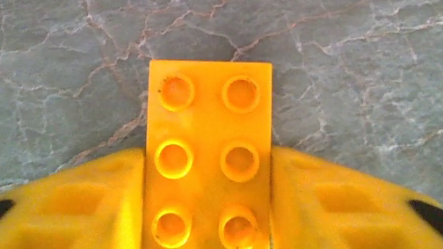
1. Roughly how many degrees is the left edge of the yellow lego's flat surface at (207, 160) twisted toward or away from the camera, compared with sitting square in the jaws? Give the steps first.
Normal (right, down, forward): (0.01, 0.16, -0.99)
Line between the fingertips: (1.00, -0.01, 0.04)
Result: away from the camera by 2°
